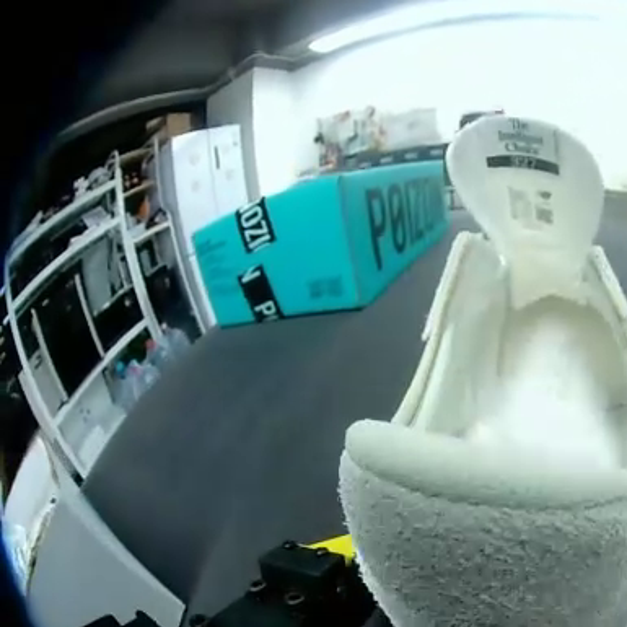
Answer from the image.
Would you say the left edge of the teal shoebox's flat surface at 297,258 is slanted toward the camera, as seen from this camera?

No

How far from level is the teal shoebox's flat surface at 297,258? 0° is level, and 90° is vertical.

89 deg

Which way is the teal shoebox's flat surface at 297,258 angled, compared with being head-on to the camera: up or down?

Down

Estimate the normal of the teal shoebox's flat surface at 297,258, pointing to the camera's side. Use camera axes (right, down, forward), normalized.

[-0.51, 0.46, -0.73]

